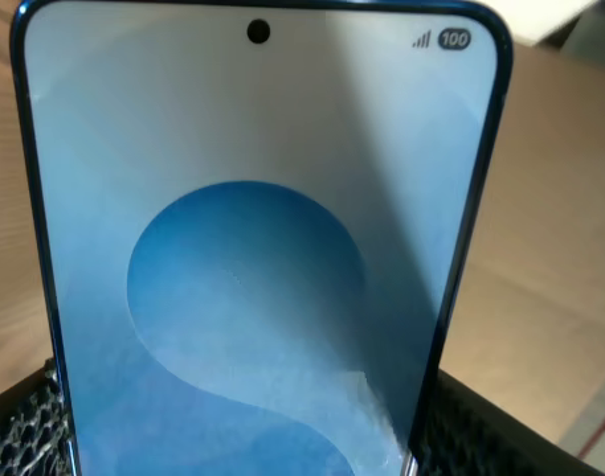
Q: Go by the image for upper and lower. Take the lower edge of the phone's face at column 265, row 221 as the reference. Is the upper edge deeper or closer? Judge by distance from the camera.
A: closer
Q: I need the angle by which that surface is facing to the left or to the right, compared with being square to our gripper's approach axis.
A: 1 degree left
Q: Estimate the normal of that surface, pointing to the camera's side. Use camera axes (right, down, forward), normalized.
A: [0.10, 0.34, -0.94]
